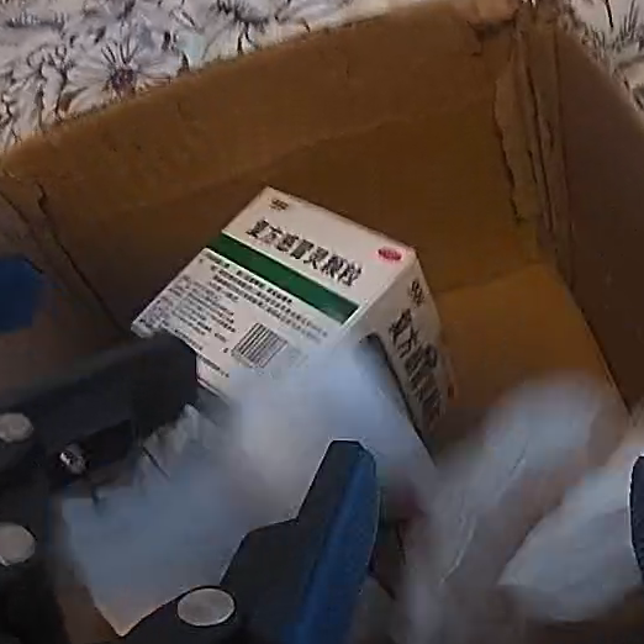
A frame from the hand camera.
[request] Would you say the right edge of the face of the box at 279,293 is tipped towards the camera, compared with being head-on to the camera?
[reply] yes
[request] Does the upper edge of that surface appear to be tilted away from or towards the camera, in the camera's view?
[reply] away from the camera
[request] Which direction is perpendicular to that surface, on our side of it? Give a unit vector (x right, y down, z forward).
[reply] x=-0.31, y=-0.59, z=-0.75
